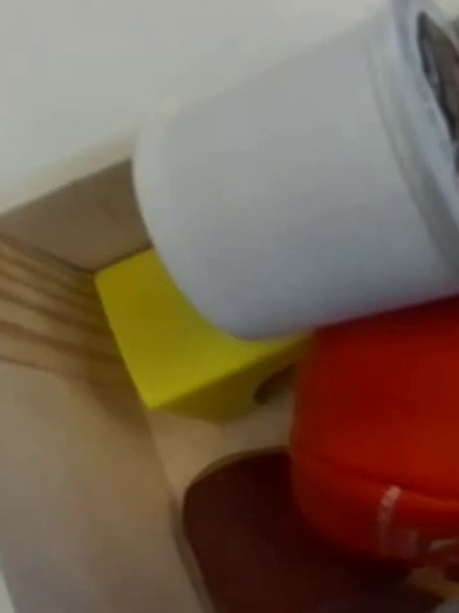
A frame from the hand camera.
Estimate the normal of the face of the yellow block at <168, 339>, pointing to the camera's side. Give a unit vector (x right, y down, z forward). x=-0.40, y=-0.14, z=-0.91
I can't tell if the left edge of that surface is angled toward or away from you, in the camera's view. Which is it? away
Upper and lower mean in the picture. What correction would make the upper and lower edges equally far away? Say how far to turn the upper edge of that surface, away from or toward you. turn it 7 deg toward me
